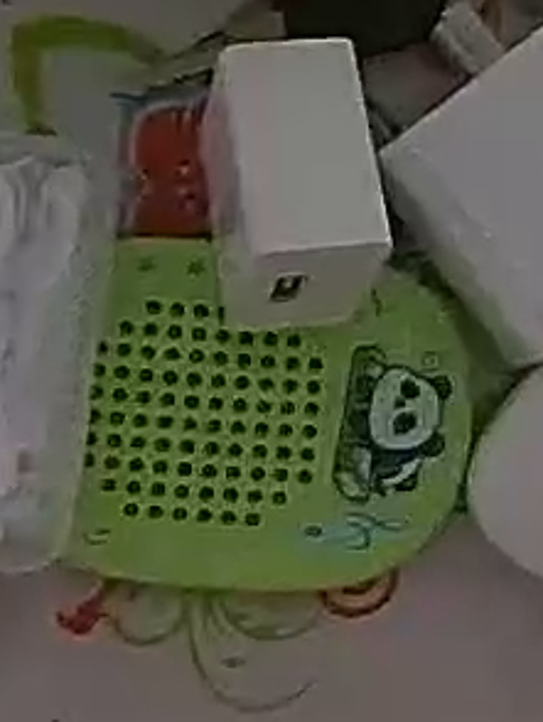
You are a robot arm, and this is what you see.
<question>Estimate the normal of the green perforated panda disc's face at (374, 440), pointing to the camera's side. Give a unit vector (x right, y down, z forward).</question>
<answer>[0.13, -0.03, -0.99]</answer>
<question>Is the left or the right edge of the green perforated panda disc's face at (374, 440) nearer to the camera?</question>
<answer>Left</answer>
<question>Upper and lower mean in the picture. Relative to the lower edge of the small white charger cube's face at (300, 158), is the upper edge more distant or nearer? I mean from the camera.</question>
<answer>More distant</answer>
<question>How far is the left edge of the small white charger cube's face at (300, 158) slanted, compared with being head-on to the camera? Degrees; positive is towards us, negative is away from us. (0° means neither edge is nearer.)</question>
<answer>6</answer>
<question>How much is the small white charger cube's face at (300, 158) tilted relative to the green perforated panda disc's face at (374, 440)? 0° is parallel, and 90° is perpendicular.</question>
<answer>18 deg</answer>
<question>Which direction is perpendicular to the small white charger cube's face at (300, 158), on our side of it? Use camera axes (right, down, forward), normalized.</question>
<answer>[0.09, -0.34, -0.94]</answer>
